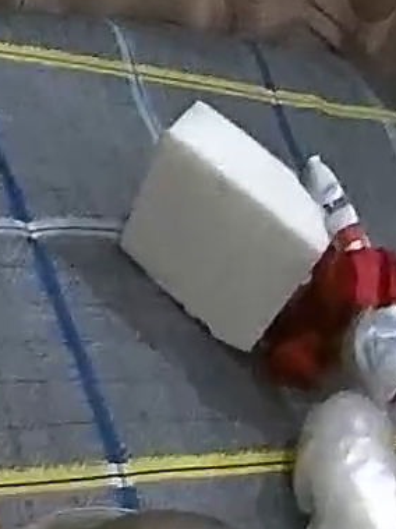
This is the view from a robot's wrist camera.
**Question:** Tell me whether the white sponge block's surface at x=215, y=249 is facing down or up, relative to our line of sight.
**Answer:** down

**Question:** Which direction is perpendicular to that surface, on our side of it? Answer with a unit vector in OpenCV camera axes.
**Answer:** x=-0.47, y=0.54, z=-0.70

